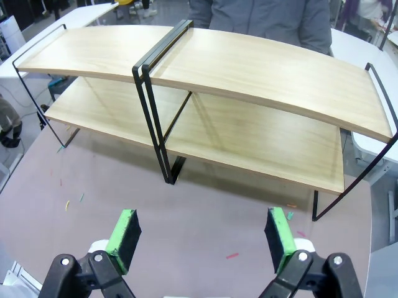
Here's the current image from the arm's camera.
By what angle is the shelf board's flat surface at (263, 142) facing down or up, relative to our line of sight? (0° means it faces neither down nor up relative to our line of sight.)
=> up by 39°
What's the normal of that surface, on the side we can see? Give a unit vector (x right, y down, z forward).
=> (-0.03, -0.60, -0.80)
